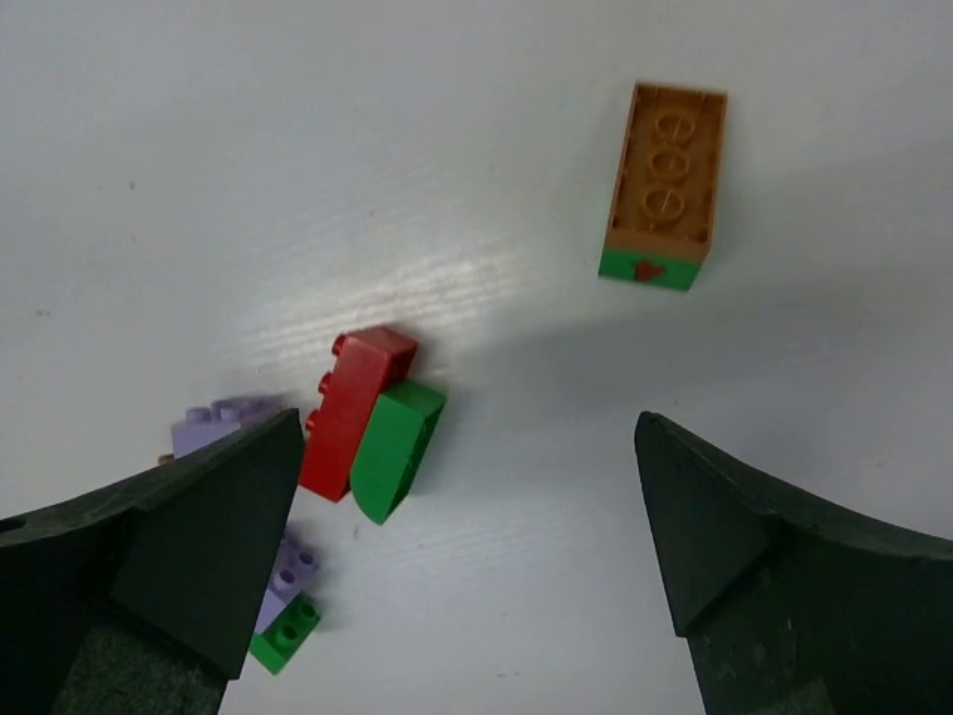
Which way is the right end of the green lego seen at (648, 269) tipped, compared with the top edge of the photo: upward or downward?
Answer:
down
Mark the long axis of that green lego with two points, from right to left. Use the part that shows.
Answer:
(697, 278) and (601, 261)
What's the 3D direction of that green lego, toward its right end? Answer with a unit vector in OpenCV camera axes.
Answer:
x=0.96, y=0.20, z=-0.18
